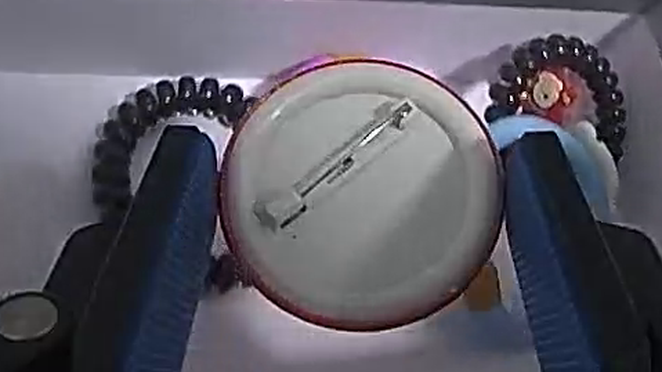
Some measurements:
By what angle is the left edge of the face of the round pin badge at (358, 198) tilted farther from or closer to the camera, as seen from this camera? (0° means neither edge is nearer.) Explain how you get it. Normal (right, down, forward): (-0.13, -0.22, -0.97)
Result: Farther by 6 degrees
